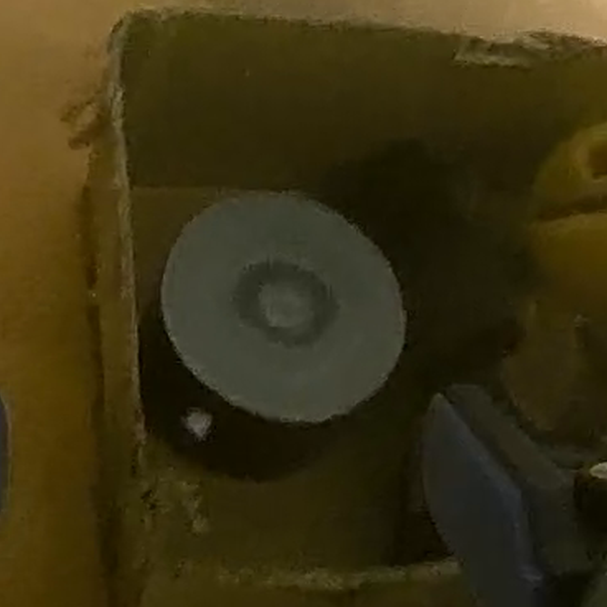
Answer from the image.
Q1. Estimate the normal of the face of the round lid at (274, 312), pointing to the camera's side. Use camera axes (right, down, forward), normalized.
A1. (0.32, -0.44, -0.84)

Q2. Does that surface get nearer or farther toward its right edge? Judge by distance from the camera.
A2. Farther

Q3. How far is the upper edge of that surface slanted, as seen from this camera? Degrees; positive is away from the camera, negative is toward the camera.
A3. 27

